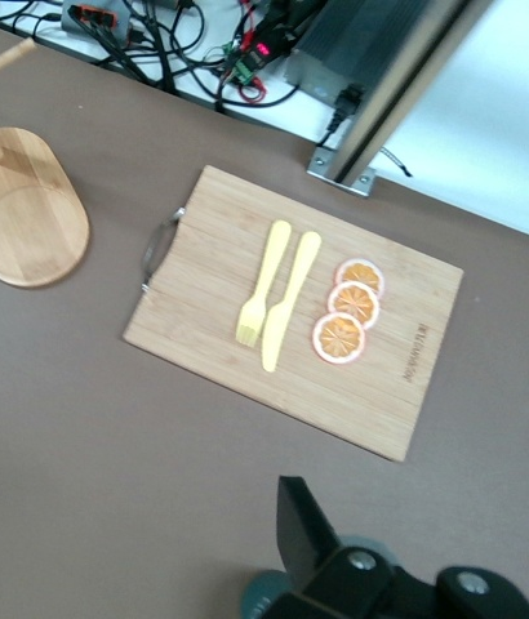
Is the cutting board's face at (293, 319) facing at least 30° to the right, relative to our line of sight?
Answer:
no
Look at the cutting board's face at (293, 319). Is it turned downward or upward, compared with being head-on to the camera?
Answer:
up
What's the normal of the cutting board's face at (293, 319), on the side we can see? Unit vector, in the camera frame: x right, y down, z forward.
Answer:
(0.21, -0.25, -0.95)
